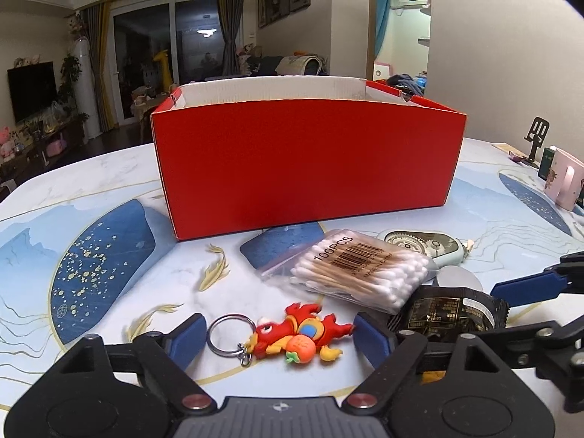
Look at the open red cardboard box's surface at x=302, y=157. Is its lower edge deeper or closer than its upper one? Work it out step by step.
Normal (right, down, forward): x=0.27, y=0.58, z=-0.77
Result: deeper
